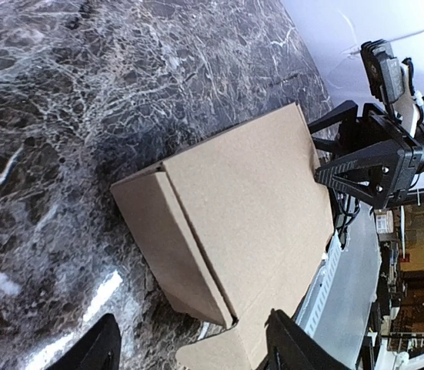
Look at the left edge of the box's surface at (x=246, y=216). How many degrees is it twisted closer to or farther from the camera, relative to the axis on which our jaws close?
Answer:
41 degrees closer.
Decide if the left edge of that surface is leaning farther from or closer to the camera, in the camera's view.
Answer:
Closer.
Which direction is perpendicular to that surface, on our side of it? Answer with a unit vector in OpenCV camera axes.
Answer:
x=0.71, y=-0.18, z=-0.68
